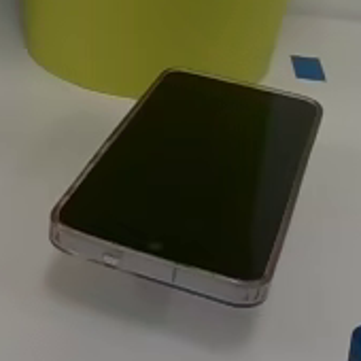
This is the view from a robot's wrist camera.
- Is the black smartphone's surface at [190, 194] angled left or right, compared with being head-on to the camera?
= right
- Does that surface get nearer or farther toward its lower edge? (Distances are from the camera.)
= nearer
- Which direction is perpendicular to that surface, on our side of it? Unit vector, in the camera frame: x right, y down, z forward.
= (0.15, -0.84, -0.51)
